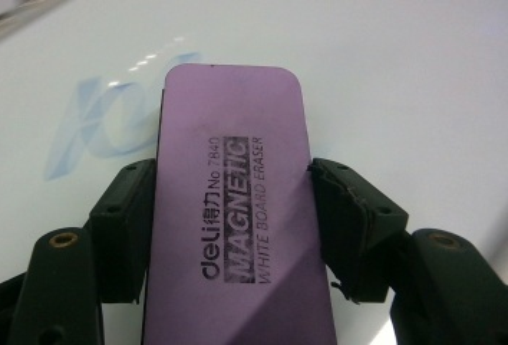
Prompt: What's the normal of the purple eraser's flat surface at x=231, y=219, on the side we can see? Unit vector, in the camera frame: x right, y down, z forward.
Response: (0.17, -0.42, -0.89)

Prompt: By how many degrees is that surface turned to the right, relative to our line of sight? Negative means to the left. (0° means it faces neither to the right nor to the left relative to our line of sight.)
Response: 6

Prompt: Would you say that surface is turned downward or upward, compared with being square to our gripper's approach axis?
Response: Up

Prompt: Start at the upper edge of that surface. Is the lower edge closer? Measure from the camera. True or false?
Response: True

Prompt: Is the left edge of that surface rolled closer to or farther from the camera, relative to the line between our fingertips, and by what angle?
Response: Closer by 1°

